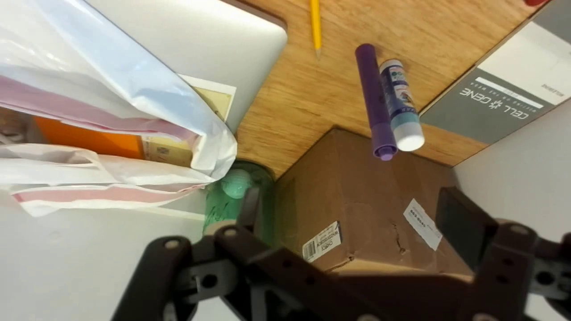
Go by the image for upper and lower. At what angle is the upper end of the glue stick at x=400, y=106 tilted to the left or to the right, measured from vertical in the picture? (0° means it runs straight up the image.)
Left by 16°.
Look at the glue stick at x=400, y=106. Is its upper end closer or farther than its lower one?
Farther.
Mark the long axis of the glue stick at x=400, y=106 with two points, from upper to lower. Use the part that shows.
x=387, y=60 and x=413, y=150
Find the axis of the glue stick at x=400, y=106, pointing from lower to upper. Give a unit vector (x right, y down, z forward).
[-0.05, -0.86, 0.50]
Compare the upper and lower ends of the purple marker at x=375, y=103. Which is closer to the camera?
Lower.
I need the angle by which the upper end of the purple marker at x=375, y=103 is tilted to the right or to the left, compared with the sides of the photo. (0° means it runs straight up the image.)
Left by 12°.
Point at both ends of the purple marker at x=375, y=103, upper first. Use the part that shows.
x=363, y=44 and x=387, y=160
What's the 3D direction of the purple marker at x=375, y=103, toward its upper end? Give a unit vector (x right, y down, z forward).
[-0.01, -0.85, 0.53]
